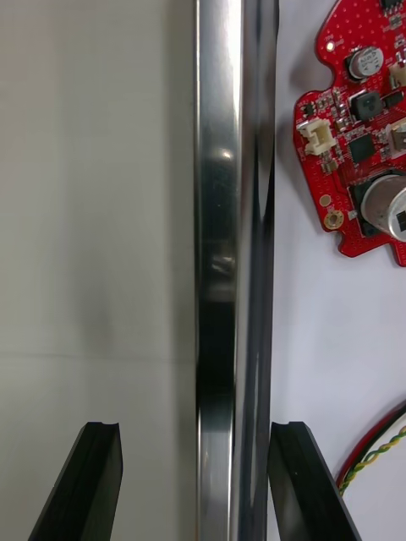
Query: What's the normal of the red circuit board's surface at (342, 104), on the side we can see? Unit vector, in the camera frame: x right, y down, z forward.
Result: [0.04, 0.38, -0.92]
